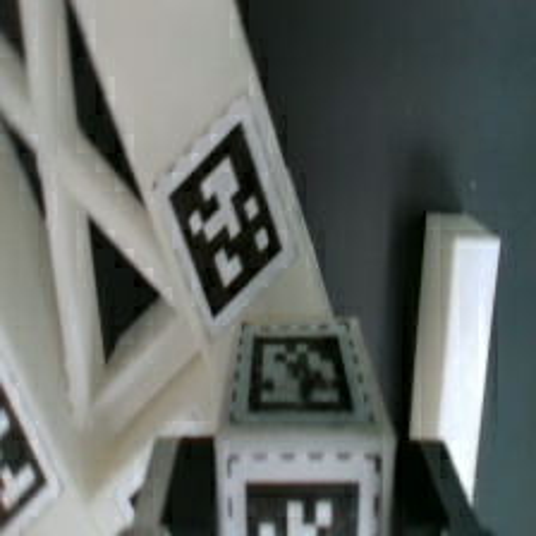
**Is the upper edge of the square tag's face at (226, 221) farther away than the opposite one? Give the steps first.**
Normal (right, down, forward): x=0.02, y=0.29, z=-0.96
Result: no

